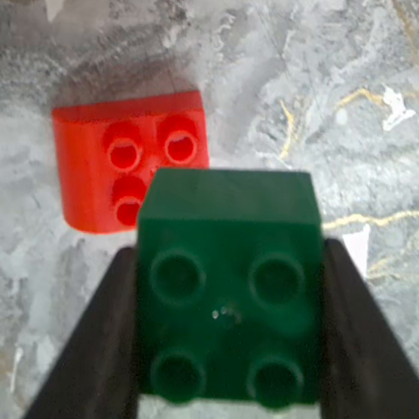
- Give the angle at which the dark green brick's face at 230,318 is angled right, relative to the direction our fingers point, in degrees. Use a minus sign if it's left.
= -2
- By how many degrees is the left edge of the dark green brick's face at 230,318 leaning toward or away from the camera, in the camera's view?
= 1° away from the camera.
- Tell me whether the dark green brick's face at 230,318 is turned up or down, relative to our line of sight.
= Down.
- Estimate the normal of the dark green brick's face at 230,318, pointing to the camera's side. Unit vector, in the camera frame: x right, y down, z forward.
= [-0.06, 0.34, -0.94]
